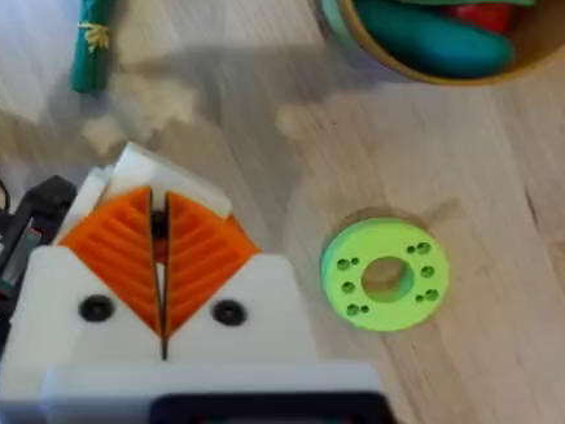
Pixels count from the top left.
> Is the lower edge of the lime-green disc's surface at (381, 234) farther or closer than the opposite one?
farther
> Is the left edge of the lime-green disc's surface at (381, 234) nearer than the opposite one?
yep
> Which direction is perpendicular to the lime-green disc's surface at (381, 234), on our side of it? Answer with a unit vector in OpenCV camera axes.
x=0.14, y=0.29, z=-0.95
